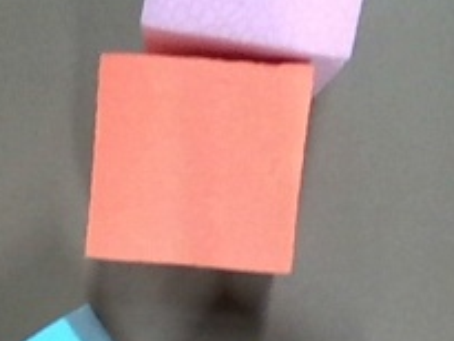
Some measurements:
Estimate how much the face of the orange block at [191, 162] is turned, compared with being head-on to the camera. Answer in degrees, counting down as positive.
-5
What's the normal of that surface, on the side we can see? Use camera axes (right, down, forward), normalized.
x=0.02, y=-0.07, z=-1.00
